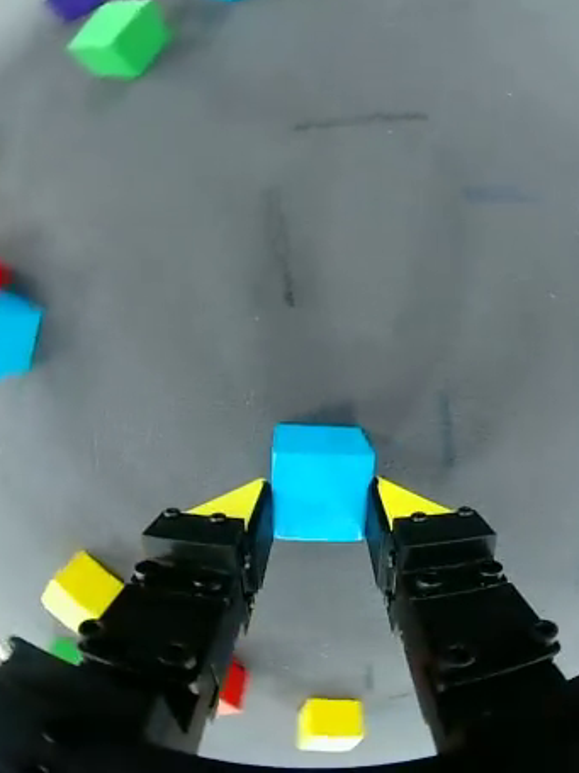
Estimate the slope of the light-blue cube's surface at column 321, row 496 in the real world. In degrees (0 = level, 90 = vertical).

2 deg

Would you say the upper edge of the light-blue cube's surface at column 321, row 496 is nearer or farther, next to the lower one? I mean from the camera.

nearer

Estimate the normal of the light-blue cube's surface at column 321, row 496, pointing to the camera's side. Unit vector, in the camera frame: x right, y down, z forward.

[-0.06, 0.14, -0.99]

